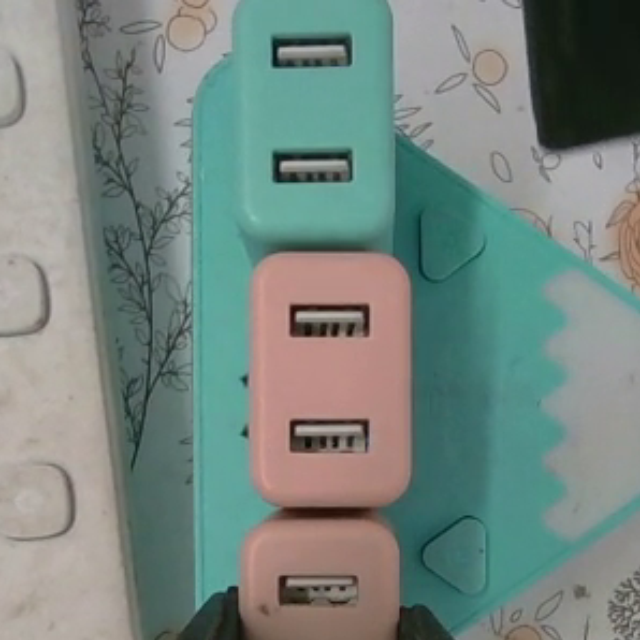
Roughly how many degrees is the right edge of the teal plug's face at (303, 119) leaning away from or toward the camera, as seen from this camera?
0°
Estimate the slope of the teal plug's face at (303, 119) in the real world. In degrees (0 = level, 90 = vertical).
9°
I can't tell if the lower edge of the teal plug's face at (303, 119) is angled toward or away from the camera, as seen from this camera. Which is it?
toward the camera
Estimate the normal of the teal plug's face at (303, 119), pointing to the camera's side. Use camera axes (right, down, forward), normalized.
(0.01, -0.19, -0.98)
